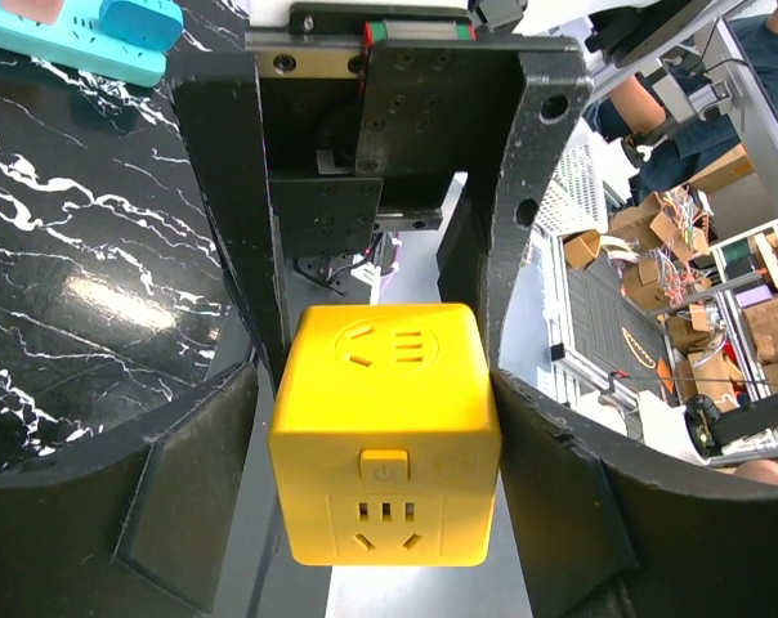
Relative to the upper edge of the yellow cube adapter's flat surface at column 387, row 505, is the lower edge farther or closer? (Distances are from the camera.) Farther
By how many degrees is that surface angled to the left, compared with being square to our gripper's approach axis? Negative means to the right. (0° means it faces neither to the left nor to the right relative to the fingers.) 0
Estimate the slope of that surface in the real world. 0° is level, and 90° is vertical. 66 degrees
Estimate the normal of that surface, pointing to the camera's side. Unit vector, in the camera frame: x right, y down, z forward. [0.01, 0.49, -0.87]
